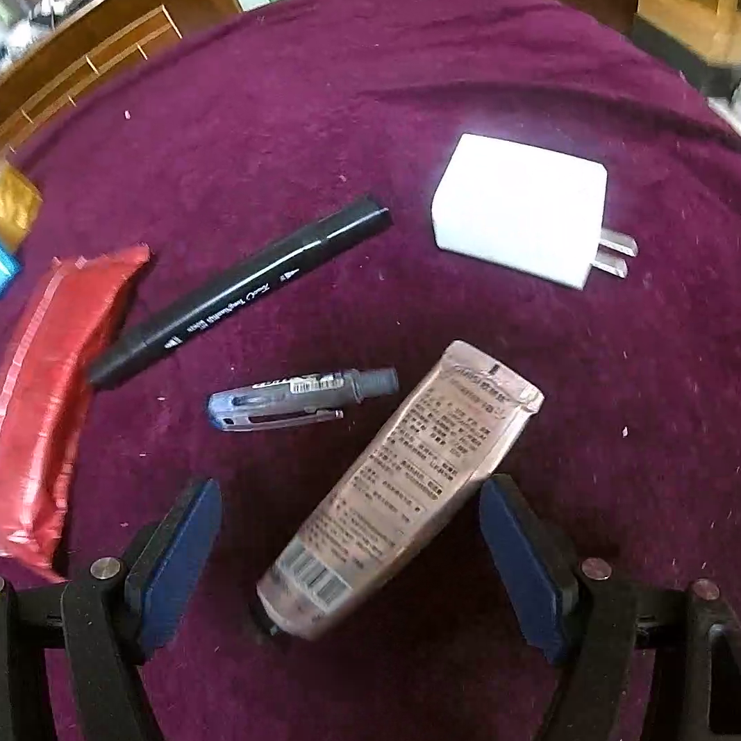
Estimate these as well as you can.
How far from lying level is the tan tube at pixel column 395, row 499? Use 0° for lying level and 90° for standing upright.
0 degrees
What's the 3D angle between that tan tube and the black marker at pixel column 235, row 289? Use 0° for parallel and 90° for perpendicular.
22 degrees
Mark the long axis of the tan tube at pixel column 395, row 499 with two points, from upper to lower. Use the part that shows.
column 507, row 362 and column 272, row 625
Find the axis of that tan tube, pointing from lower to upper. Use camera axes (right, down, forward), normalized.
[0.66, -0.74, 0.15]
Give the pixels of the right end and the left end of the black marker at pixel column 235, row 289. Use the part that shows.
column 387, row 207 and column 90, row 383
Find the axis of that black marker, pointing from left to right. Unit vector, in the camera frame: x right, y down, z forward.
[0.88, -0.47, 0.00]
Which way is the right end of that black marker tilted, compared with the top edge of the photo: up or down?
up
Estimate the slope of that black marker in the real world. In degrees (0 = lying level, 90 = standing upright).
0 degrees
